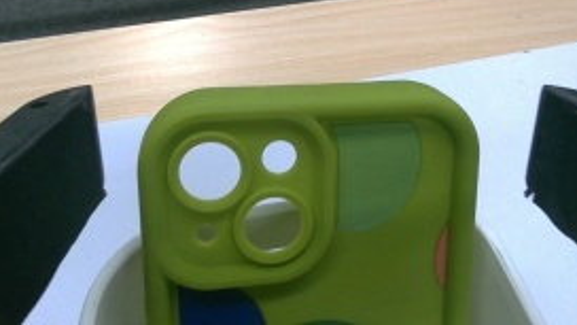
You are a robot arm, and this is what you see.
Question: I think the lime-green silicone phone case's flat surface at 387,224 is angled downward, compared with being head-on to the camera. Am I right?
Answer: yes

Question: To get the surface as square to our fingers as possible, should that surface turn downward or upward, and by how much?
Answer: turn it 8° downward

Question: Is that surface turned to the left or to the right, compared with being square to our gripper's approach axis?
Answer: to the right

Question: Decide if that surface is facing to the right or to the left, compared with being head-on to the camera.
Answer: to the right

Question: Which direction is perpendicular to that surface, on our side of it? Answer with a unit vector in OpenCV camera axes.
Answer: [0.16, 0.35, -0.92]

